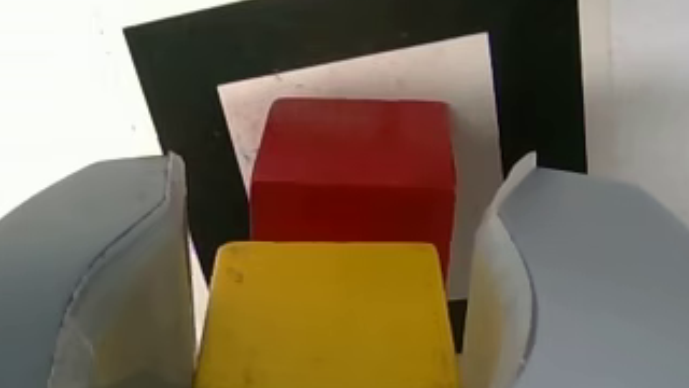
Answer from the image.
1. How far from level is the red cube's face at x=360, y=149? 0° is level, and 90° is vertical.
89 degrees
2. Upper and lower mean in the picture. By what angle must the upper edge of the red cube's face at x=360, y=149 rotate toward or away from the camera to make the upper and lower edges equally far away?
turn it toward the camera by 62 degrees
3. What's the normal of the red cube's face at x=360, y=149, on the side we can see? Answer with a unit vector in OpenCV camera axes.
[0.03, -0.86, -0.51]
